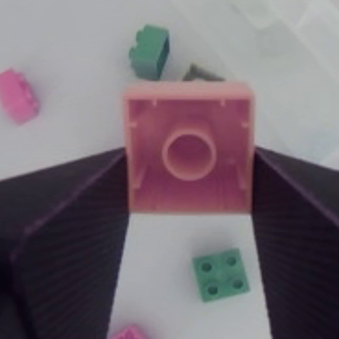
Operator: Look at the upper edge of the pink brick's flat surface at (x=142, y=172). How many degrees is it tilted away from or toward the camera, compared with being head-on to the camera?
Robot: Toward by 20 deg.
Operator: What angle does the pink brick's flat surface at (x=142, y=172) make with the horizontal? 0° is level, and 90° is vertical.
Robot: 34 deg.
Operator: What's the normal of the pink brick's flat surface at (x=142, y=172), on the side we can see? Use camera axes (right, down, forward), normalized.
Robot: (-0.09, 0.34, -0.94)
